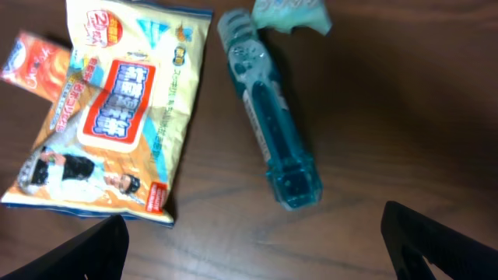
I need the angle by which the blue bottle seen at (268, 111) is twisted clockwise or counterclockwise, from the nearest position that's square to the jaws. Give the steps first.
Ends: upper (231, 10); lower (303, 208)
Axis, lower to upper (right, down, forward): [-0.32, -0.93, 0.18]
Fingers: [0.00, -0.42, 0.91]
Result: Counterclockwise by 23°.

